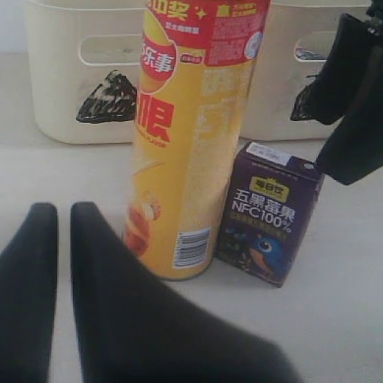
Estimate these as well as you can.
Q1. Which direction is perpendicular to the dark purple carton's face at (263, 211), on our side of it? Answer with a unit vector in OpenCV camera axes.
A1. [-0.31, 0.59, -0.74]

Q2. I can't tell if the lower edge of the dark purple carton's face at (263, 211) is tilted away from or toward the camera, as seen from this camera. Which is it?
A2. Away from the camera.

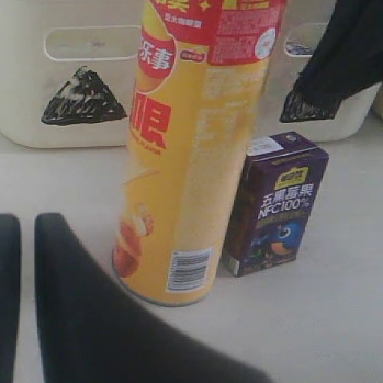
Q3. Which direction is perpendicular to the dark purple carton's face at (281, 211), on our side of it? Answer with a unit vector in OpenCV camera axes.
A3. [0.53, 0.60, -0.60]

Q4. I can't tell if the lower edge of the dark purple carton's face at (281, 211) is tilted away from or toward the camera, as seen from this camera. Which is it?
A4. Away from the camera.

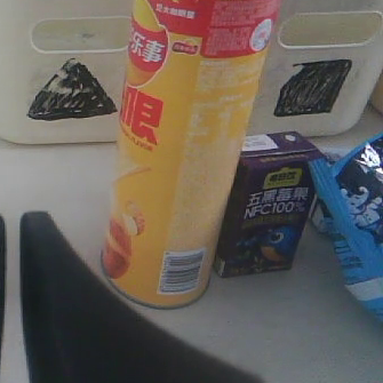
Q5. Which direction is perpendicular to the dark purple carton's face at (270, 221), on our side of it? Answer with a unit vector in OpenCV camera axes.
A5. [0.40, 0.64, -0.66]

